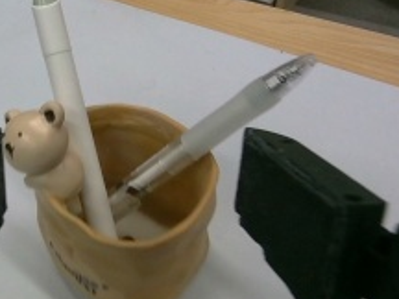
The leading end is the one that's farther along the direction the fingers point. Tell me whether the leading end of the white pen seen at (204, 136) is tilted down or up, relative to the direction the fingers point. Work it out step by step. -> Ends: left (107, 207); right (313, 57)
Axis, right to left (right, down, forward): [-0.73, 0.54, 0.42]
Fingers: [-0.26, -0.35, 0.90]
Result: Down
